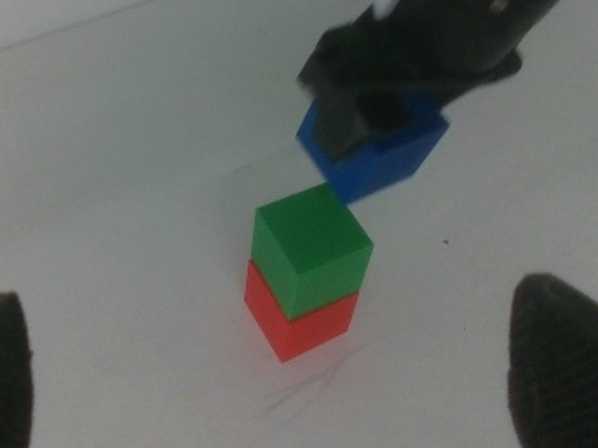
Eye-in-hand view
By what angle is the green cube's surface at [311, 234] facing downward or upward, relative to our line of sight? upward by 36°
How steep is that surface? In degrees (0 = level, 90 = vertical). 1°
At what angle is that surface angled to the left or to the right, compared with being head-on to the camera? to the right by 6°
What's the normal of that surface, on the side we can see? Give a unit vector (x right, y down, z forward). (0.07, -0.60, -0.80)
